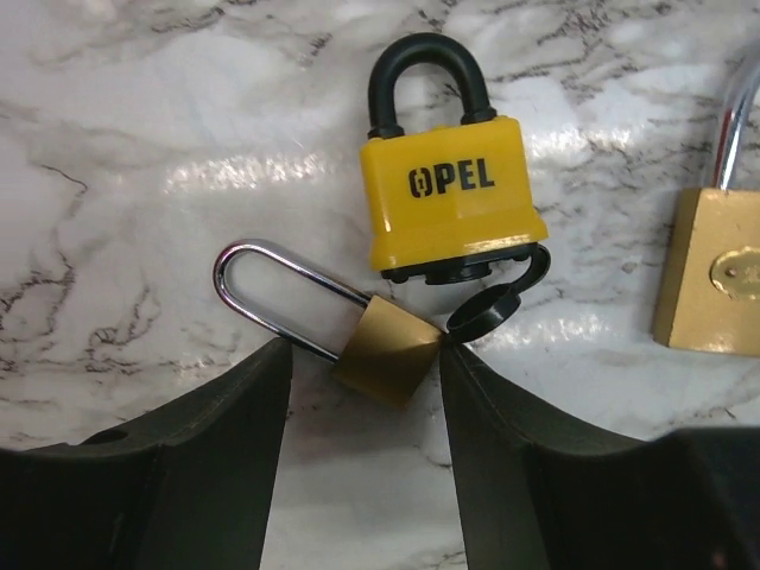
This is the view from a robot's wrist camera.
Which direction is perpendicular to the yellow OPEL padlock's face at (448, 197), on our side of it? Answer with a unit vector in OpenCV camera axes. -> (0.01, -0.01, -1.00)
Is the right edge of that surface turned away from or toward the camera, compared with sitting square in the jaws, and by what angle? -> away from the camera by 1 degree
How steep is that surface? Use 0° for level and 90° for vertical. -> 10 degrees
